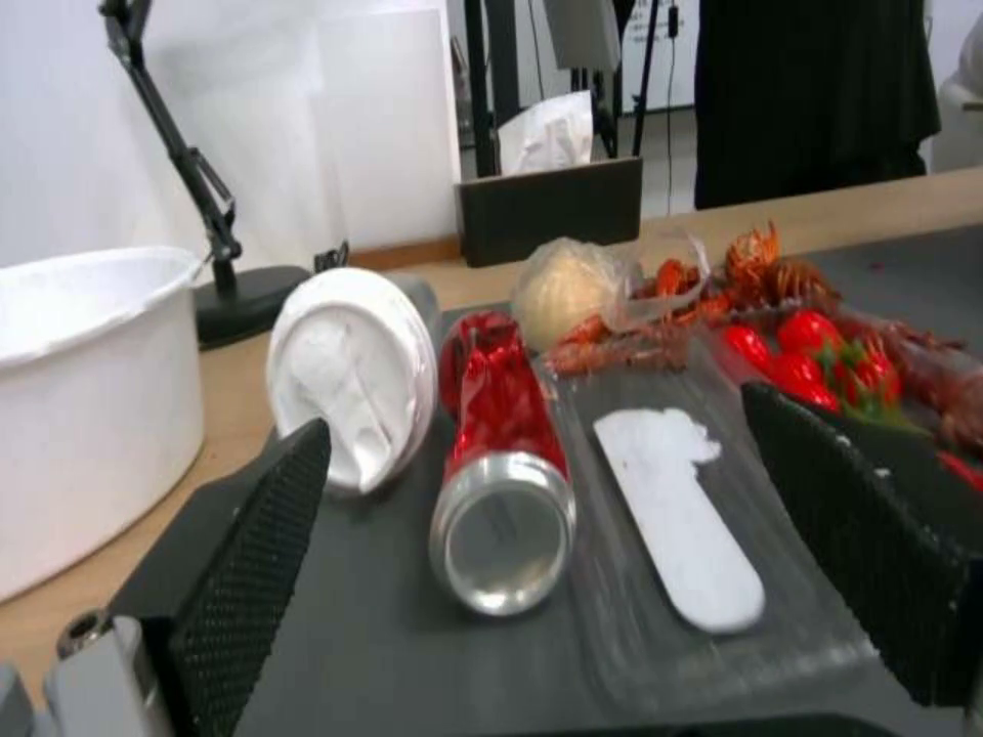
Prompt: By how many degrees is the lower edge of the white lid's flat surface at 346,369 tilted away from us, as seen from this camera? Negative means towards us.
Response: 13

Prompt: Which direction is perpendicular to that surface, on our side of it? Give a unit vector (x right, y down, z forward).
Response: (0.03, 0.23, -0.97)

